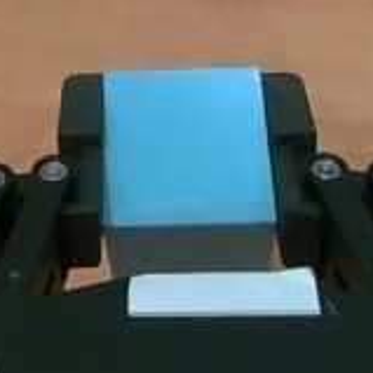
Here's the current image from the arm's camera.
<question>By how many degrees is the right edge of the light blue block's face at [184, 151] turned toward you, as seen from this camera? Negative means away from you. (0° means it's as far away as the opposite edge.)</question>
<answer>3</answer>
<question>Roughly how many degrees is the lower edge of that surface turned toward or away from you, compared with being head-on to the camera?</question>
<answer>32 deg toward</answer>
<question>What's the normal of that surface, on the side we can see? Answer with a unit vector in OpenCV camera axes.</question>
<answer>x=-0.04, y=-0.50, z=-0.86</answer>
